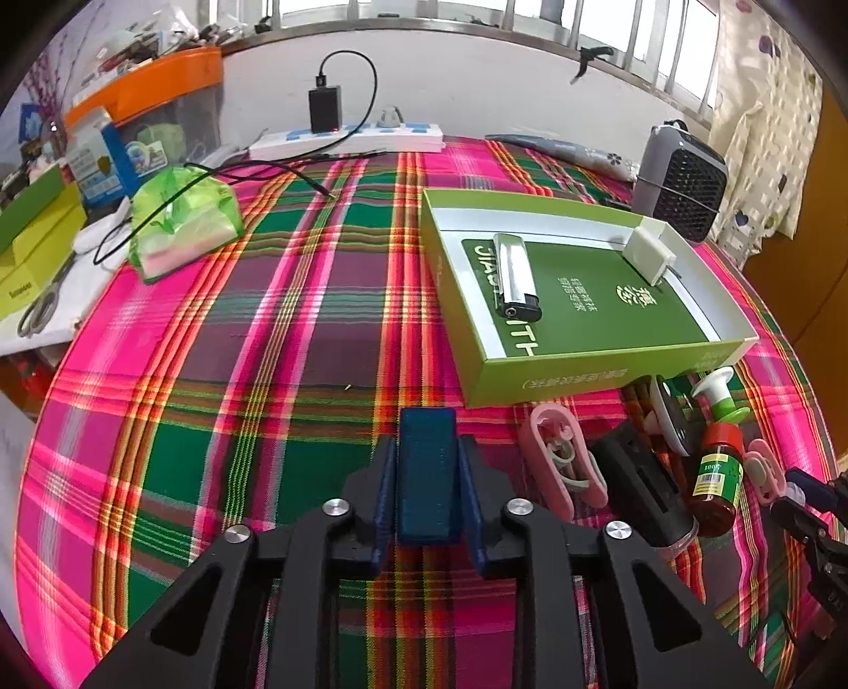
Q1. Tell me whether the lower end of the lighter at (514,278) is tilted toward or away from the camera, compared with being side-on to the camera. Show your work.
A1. Ends: lower (521,324); upper (507,232)
Axis, upper to lower (right, down, forward): [-0.10, 0.78, -0.62]
Result: toward

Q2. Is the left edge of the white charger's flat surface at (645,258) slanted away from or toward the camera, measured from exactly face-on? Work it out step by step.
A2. Normal (right, down, forward): [-0.90, 0.26, -0.35]
Result: away

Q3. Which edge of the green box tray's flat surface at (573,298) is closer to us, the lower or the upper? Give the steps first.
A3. Normal (right, down, forward): [0.07, -0.62, -0.78]
Result: lower

